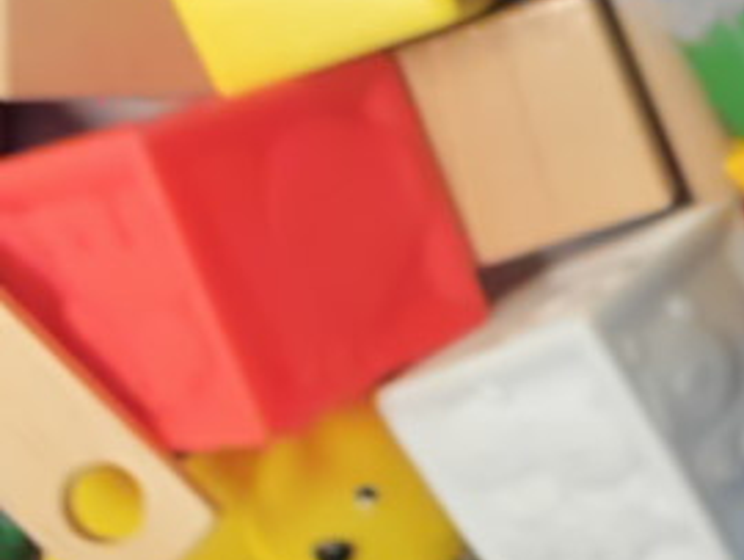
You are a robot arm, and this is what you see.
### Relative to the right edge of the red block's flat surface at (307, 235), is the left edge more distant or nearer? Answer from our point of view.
Nearer.

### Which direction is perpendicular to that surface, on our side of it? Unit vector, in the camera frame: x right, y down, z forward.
(0.60, -0.06, -0.80)

